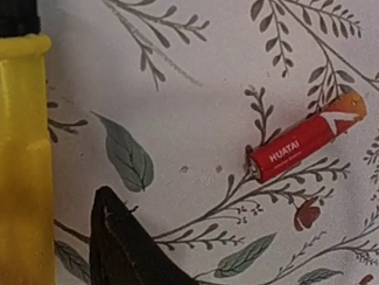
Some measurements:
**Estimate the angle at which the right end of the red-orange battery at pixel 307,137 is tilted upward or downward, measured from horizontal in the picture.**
up by 34°

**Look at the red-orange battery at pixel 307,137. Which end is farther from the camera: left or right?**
right

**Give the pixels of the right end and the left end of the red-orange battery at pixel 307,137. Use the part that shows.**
362,98 and 251,172

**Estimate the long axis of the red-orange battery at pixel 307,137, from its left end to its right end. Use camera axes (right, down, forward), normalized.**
(0.89, -0.42, 0.19)

